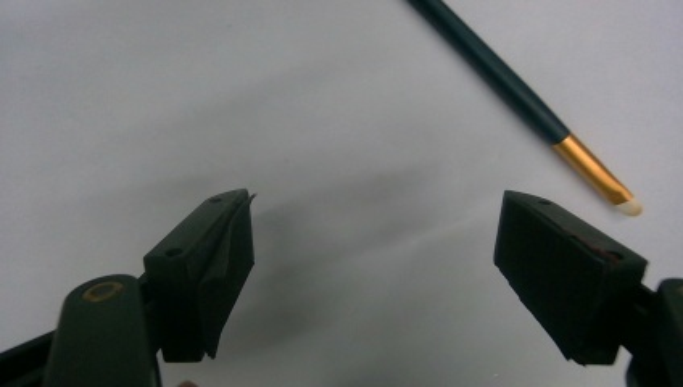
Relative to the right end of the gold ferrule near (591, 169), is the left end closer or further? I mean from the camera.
closer
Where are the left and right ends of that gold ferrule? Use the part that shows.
(560, 140) and (624, 202)
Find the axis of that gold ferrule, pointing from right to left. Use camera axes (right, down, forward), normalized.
x=-0.77, y=-0.63, z=-0.14
